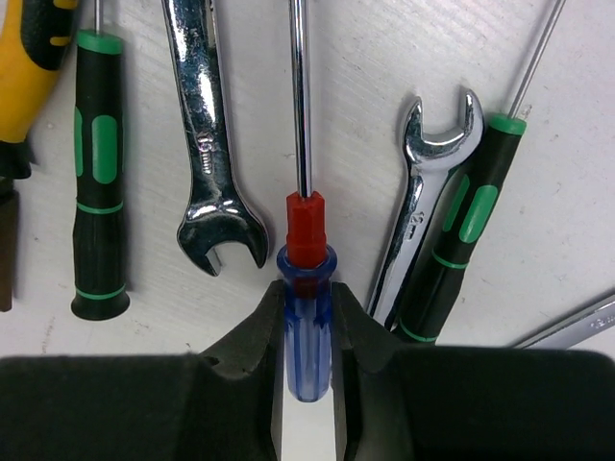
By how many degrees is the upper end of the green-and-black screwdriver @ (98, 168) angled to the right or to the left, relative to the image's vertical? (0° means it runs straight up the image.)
0°
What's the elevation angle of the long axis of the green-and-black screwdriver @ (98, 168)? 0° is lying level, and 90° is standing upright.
5°
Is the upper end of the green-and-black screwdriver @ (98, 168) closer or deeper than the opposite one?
closer
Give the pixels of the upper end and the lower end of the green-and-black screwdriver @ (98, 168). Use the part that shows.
(100, 0) and (97, 319)
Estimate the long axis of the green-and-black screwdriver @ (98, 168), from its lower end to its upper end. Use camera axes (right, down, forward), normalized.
x=0.27, y=-0.84, z=-0.46
